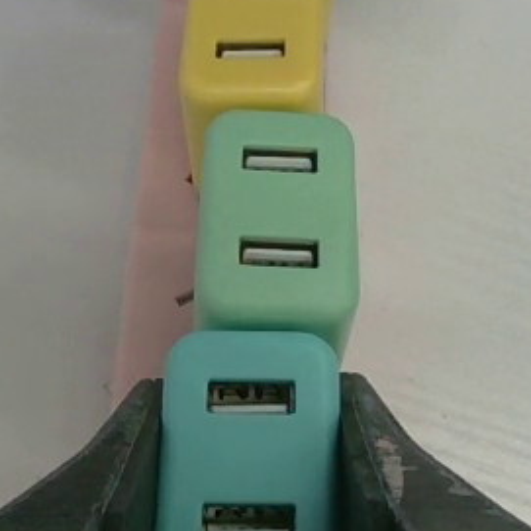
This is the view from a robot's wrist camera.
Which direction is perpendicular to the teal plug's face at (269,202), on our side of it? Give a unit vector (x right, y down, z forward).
x=0.03, y=-0.47, z=-0.88
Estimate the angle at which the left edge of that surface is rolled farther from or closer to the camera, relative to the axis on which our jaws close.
2 degrees closer
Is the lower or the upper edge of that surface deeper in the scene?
upper
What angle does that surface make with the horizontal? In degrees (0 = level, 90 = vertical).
4 degrees
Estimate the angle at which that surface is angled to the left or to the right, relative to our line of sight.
2 degrees right
